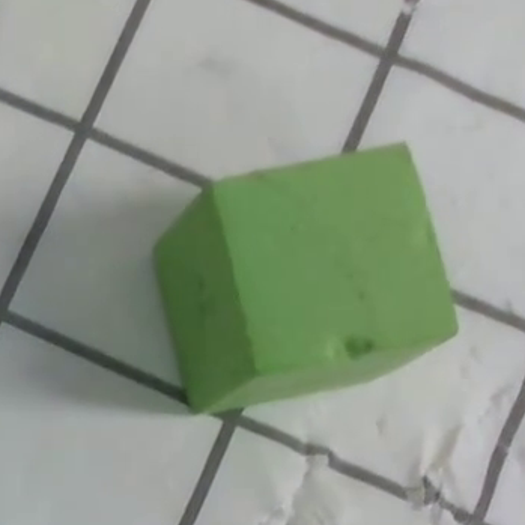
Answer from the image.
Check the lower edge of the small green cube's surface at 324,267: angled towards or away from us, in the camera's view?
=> Towards us.
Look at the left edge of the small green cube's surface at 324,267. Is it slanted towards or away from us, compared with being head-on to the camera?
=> Towards us.
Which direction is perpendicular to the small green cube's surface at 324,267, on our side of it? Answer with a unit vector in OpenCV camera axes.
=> x=0.32, y=-0.30, z=-0.90
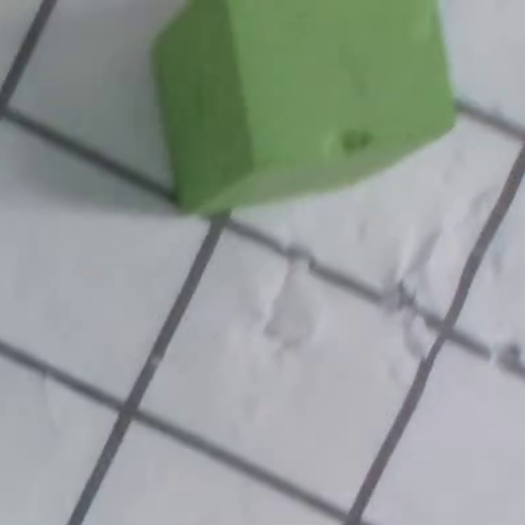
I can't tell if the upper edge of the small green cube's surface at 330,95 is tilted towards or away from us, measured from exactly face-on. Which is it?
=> Away from us.
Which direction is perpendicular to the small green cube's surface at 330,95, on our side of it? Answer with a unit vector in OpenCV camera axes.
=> x=0.37, y=-0.15, z=-0.92
